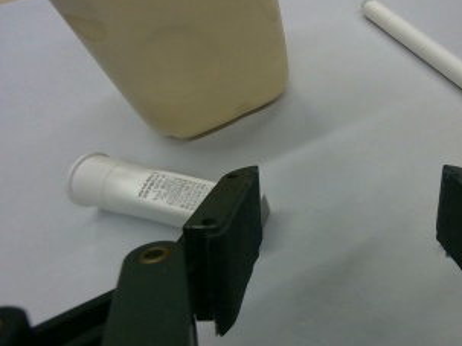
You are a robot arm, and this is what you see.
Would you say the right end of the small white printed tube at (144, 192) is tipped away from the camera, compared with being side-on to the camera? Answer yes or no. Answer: No.
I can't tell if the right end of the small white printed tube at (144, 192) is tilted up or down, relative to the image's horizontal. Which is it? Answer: Down.
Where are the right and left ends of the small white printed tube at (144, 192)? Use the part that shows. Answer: (208, 208) and (68, 174)
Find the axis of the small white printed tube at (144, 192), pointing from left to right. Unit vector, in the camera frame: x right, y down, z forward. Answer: (0.90, 0.20, -0.39)
